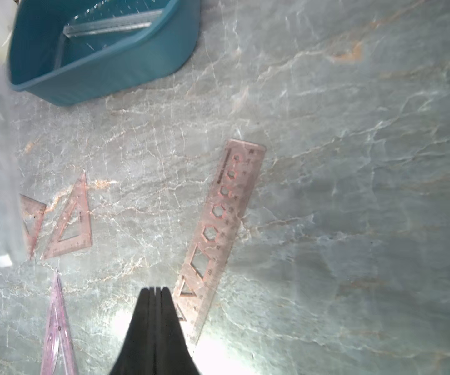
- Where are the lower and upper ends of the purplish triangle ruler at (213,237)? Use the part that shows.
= (175,342) and (248,142)
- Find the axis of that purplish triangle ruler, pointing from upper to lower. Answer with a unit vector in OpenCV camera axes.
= [-0.34, 0.93, -0.11]
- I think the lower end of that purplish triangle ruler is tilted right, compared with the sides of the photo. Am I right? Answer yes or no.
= No
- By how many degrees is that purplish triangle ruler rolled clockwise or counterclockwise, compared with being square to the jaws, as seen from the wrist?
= 23 deg clockwise
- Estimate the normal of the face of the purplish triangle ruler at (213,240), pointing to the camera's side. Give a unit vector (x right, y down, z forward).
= [-0.15, -0.17, -0.97]
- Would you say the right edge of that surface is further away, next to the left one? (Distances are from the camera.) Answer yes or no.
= No
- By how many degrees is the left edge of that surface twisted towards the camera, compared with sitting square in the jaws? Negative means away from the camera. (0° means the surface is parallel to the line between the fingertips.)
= -27
